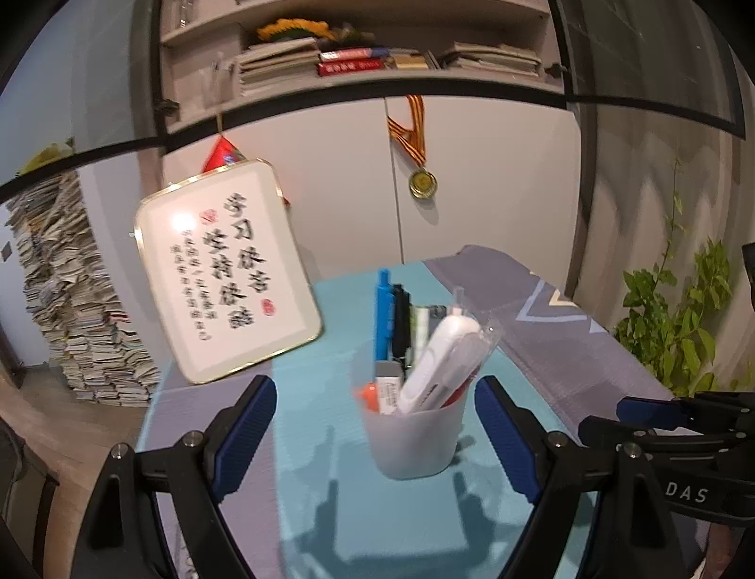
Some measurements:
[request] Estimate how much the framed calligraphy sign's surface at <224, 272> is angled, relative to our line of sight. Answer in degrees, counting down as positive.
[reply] -4
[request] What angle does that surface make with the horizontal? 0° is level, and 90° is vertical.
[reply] 64 degrees
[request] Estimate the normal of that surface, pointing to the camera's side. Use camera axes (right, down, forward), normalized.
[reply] (0.38, -0.02, -0.92)
